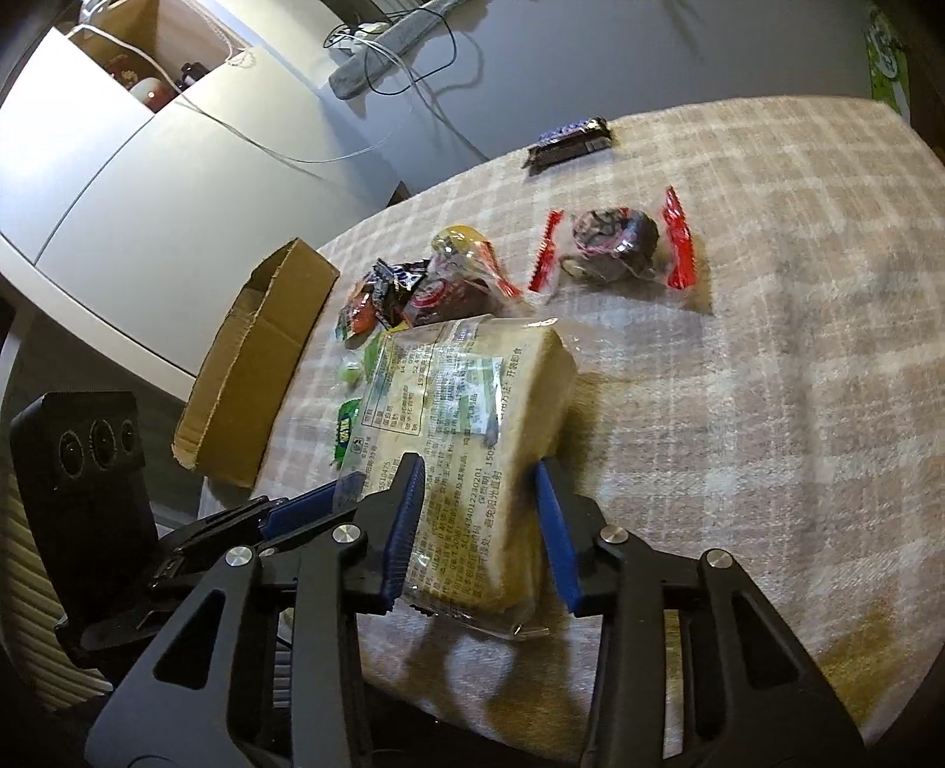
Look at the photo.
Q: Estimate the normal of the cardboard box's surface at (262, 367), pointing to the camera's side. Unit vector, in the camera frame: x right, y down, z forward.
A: x=0.85, y=-0.01, z=-0.53
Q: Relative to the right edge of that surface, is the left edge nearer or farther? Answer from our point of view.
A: Nearer.
